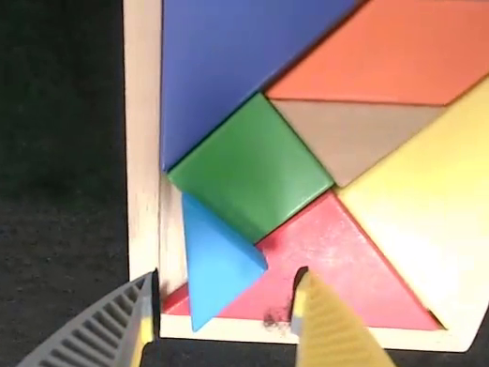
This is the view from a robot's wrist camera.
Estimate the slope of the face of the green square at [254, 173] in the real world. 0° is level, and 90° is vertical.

3 degrees.

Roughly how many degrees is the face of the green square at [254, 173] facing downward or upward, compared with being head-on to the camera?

18 degrees down.

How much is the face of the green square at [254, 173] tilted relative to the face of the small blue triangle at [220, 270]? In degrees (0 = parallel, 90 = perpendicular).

4 degrees.

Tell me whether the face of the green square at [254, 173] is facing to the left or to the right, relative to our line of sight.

Right.

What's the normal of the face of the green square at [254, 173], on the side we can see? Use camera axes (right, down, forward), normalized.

(0.11, 0.33, -0.94)

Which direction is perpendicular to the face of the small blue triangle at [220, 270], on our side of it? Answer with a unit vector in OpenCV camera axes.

(0.09, 0.26, -0.96)

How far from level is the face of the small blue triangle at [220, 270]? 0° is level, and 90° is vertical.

6 degrees.

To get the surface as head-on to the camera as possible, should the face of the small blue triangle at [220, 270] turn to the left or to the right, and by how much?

Turn it 2 degrees left.

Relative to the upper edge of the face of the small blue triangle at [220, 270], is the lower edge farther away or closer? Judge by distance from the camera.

Farther away.

